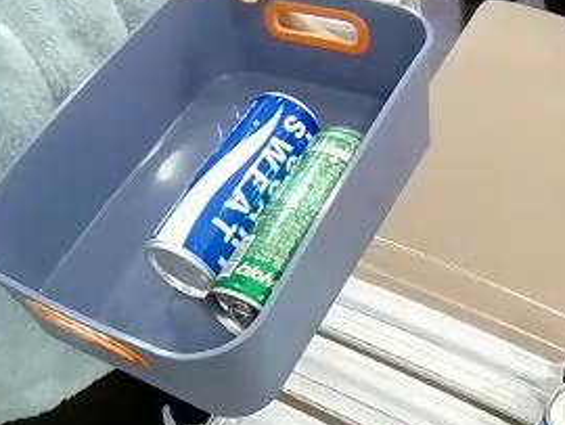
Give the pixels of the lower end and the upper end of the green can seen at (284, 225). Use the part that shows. (222, 325) and (347, 126)
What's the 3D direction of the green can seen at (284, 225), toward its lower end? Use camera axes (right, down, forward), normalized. (-0.43, 0.68, -0.59)
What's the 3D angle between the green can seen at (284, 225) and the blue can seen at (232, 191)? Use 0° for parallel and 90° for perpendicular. 6°
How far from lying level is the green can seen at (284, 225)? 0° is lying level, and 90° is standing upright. 4°
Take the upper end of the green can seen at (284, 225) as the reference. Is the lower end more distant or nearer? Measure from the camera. nearer
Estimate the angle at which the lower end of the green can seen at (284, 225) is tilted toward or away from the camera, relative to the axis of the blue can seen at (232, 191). toward by 6°
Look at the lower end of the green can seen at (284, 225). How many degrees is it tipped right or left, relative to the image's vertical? left by 32°
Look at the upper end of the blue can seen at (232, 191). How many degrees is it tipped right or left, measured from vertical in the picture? right by 36°
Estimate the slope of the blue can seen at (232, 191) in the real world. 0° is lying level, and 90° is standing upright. 0°
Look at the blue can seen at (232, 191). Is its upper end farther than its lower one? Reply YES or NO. YES
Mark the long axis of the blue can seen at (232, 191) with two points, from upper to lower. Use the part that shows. (298, 101) and (167, 283)
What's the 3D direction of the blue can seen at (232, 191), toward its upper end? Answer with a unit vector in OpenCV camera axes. (0.48, -0.72, 0.50)
